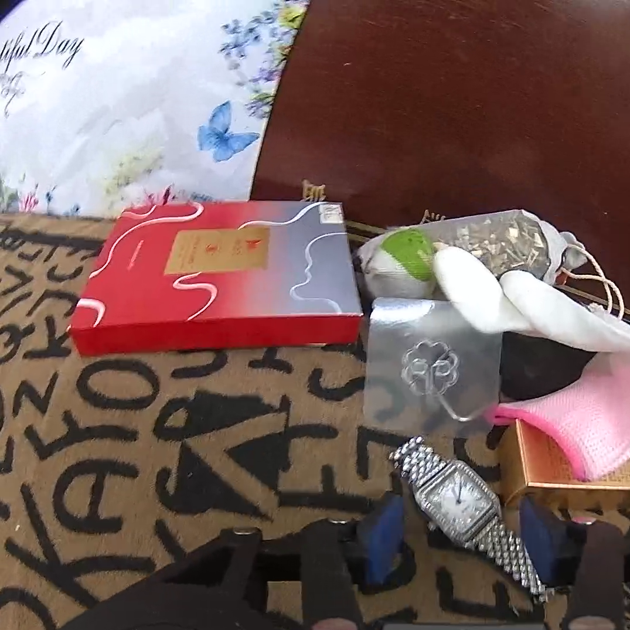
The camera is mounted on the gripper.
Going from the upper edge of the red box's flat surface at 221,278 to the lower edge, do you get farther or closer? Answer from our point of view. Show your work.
Normal (right, down, forward): x=0.07, y=-0.72, z=-0.69
Result: Closer
